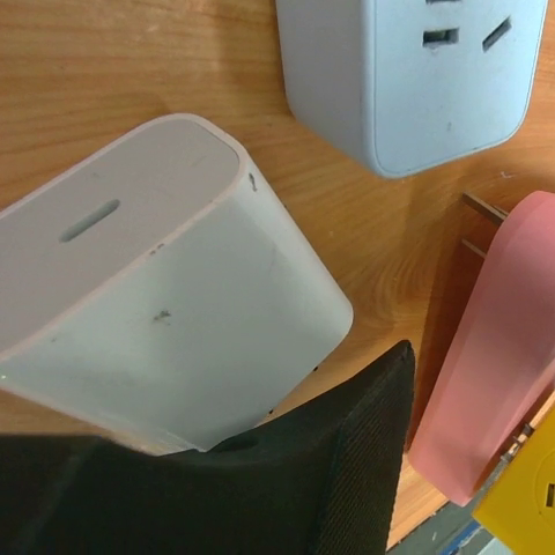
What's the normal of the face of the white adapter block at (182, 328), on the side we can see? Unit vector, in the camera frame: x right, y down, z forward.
x=0.51, y=0.46, z=-0.73
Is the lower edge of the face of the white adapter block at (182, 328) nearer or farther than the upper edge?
farther
